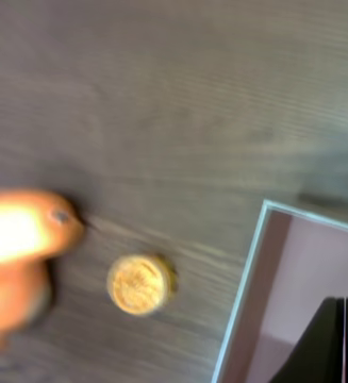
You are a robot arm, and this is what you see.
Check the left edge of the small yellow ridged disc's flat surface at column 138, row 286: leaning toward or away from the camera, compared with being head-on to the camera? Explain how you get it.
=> Normal (right, down, forward): [-0.52, -0.07, -0.85]
Result: Away.
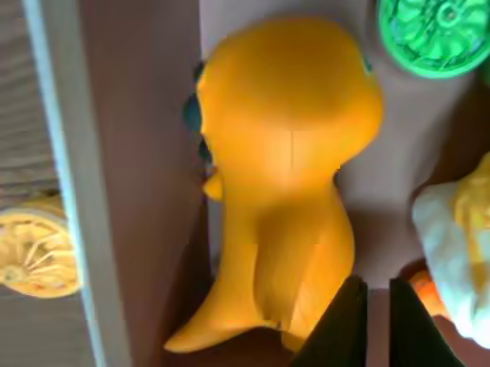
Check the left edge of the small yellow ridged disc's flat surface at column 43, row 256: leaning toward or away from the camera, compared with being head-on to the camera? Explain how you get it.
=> Normal (right, down, forward): [-0.26, 0.39, -0.88]
Result: Away.
